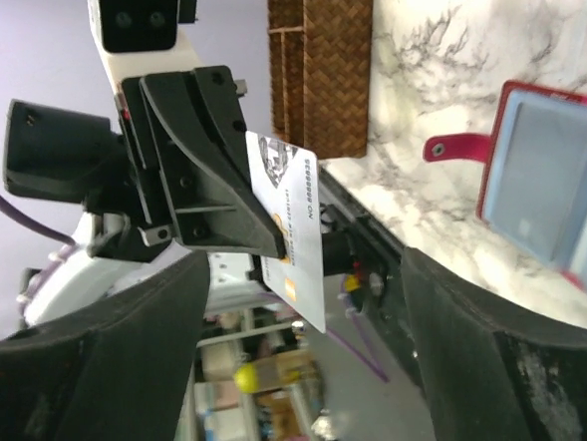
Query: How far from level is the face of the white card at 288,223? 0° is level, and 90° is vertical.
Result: 19°
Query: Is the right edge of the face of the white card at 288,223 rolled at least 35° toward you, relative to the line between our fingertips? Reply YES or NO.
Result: YES
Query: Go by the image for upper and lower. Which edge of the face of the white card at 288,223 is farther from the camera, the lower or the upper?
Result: lower
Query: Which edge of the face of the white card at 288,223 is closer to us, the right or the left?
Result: right
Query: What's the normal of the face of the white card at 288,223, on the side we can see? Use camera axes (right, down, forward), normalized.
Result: x=-0.82, y=0.29, z=-0.49
